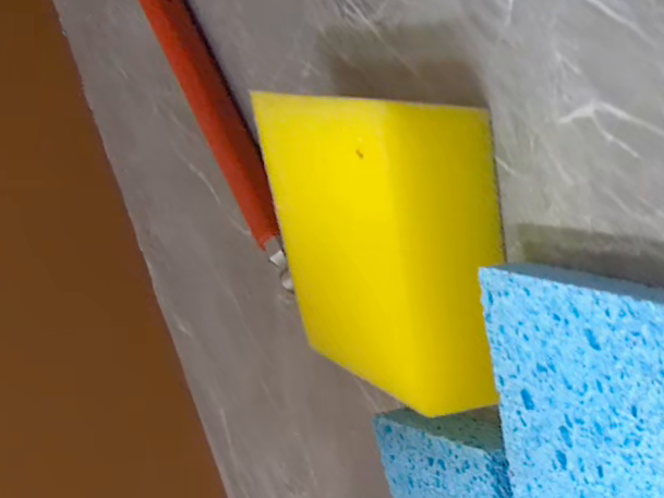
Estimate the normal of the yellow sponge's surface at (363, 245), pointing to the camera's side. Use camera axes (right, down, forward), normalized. x=-0.93, y=0.15, z=-0.33
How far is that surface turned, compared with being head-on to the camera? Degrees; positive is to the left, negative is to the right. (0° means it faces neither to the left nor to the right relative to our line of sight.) 69
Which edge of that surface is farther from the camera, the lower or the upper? the lower edge
